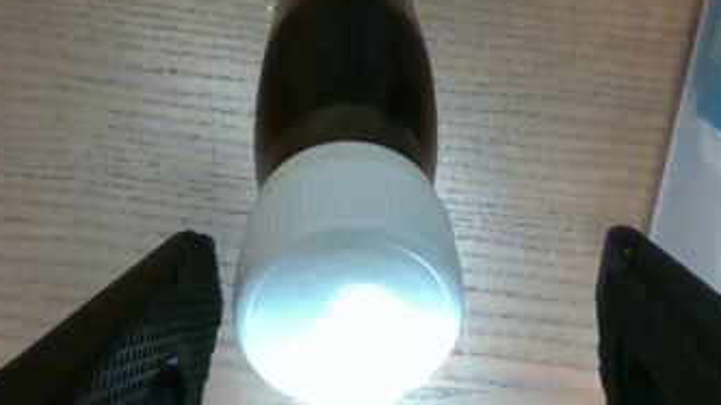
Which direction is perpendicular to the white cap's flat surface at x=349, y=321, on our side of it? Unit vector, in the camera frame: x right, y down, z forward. x=0.03, y=0.57, z=-0.82
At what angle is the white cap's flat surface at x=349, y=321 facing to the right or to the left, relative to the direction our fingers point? 4° right
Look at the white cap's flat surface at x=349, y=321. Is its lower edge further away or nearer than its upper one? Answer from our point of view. further away
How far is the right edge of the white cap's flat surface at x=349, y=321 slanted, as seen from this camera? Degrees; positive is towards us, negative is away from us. -1
